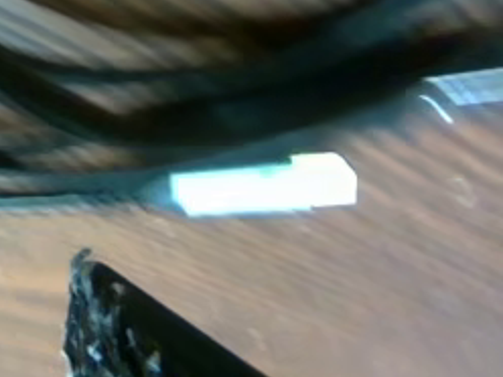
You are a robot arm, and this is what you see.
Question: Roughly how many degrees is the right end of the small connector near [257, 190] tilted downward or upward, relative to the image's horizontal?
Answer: 7 degrees up

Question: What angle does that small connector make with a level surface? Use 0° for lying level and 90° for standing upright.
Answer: 0 degrees

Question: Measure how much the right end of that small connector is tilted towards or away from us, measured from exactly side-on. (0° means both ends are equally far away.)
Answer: 5 degrees away

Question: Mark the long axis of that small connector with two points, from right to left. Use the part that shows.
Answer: [357, 178] and [169, 201]

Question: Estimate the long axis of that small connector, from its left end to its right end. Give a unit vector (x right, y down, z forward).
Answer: [0.98, -0.18, 0.09]

